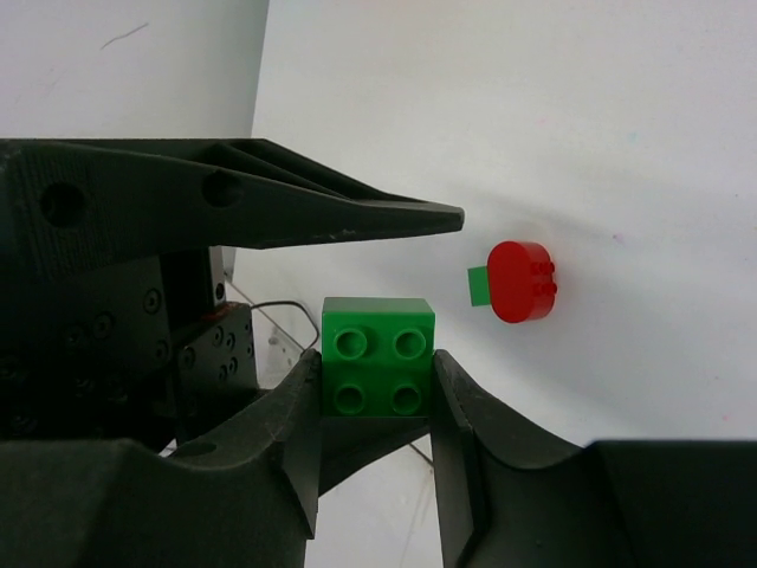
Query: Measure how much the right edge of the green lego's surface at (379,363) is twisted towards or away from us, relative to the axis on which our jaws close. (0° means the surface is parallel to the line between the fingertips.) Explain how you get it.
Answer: Normal (right, down, forward): x=0.06, y=0.03, z=-1.00
Line between the fingertips: x=1.00, y=-0.01, z=-0.01
Result: Away from us by 4 degrees
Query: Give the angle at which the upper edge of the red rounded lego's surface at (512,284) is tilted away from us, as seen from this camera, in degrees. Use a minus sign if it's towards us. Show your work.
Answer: Normal (right, down, forward): x=-0.73, y=0.05, z=-0.68
Result: -4
